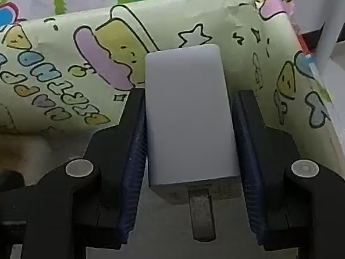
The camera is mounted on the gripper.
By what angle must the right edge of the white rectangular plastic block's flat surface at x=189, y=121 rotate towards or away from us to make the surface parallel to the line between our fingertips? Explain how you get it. Normal (right, down, forward): [-0.12, -0.38, -0.91]
Line between the fingertips: [1.00, 0.01, -0.05]
Result: turn it 5° away from us
